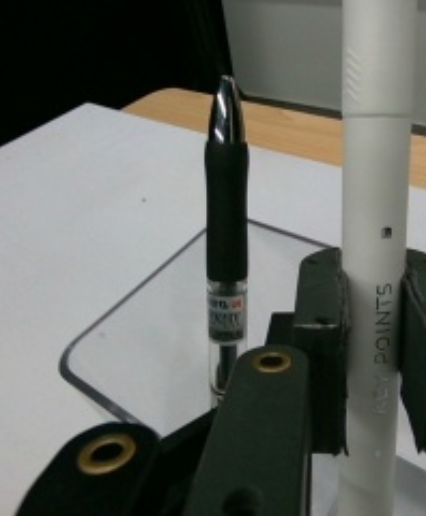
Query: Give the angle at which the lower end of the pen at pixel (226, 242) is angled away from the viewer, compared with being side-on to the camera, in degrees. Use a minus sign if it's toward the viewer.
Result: 19
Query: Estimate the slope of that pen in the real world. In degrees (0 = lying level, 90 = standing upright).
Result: 63 degrees
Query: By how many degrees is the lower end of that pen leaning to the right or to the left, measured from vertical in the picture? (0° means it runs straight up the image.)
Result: 0 degrees
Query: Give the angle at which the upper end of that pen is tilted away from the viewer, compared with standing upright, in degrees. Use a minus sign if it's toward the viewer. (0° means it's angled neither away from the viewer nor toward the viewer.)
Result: 19
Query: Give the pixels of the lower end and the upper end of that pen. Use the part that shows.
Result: (227, 404) and (225, 76)
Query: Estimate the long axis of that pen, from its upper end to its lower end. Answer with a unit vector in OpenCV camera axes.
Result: (0.01, 0.95, 0.32)
